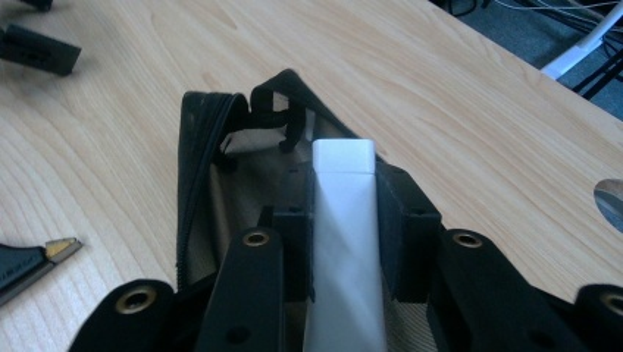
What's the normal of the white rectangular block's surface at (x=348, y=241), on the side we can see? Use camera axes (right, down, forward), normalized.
x=0.01, y=-0.39, z=-0.92
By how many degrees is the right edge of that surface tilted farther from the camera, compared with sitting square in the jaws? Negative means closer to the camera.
0
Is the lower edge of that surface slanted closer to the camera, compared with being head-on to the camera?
Yep.
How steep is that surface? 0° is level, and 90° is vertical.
10 deg.
